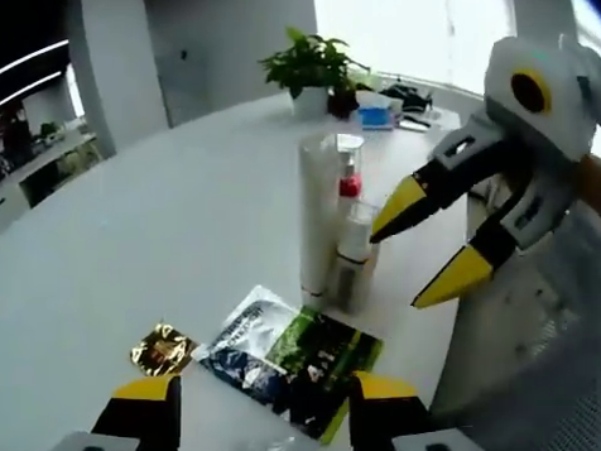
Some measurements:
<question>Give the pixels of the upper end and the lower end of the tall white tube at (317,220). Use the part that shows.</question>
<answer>(319,133) and (312,306)</answer>
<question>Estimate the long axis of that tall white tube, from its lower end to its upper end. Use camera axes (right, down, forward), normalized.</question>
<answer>[0.00, -0.81, -0.58]</answer>
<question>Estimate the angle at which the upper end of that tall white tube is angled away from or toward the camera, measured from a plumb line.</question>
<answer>0 degrees</answer>
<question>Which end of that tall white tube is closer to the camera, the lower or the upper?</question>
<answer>Upper</answer>
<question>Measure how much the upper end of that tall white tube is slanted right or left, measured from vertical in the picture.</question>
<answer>2 degrees right</answer>
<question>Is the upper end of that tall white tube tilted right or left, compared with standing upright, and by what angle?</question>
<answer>1 degree right</answer>
